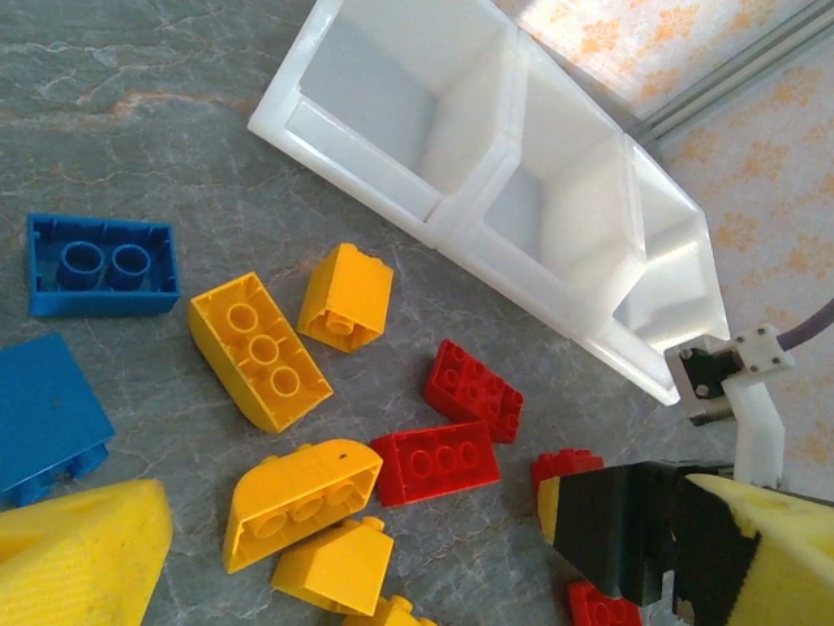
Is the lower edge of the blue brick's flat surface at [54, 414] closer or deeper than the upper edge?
Closer
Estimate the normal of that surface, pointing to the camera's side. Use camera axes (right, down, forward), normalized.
x=0.60, y=-0.37, z=-0.71
